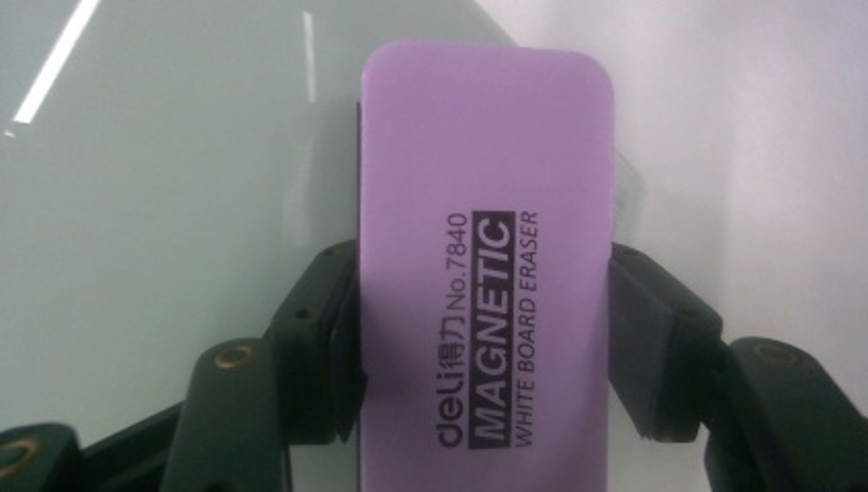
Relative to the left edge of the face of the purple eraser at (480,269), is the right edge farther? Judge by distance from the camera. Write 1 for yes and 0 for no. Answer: 1
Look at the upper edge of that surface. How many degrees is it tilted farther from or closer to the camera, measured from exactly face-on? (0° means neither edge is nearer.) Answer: 0 degrees
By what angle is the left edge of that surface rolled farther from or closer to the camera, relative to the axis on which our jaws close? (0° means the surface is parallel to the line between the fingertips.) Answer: 4 degrees closer to the camera
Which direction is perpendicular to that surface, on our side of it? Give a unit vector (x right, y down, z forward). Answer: (0.07, -0.04, -1.00)
